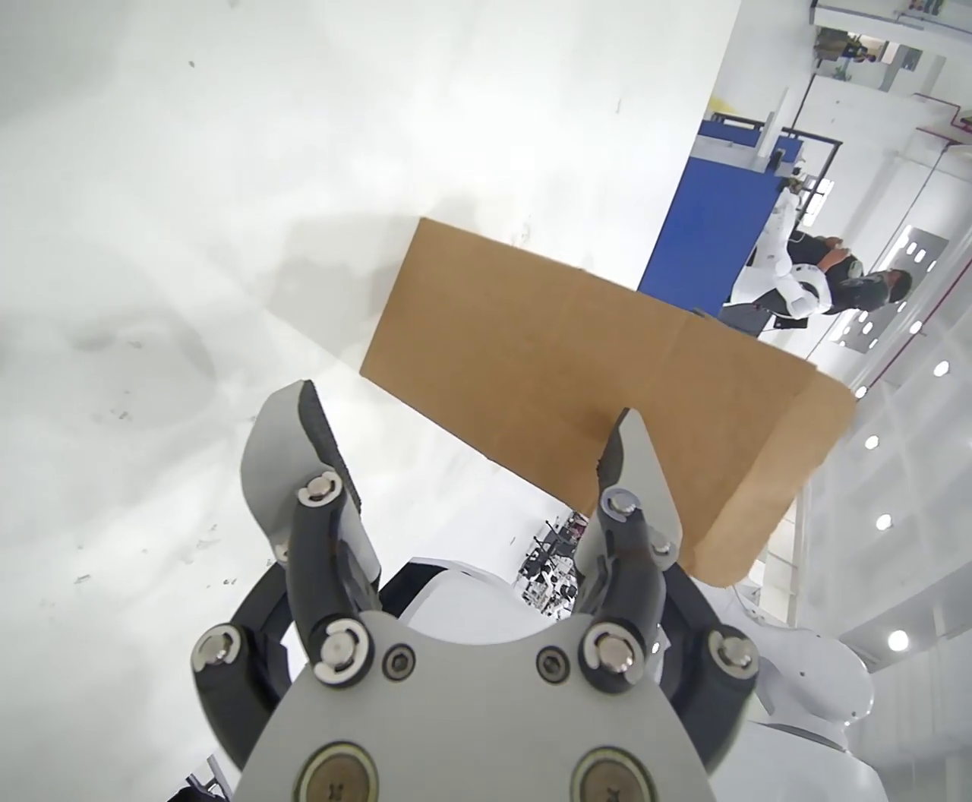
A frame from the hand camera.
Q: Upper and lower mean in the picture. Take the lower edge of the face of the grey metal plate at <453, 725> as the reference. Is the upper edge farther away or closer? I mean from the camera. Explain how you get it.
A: Normal (right, down, forward): (0.01, -0.86, -0.51)
Result: Farther away.
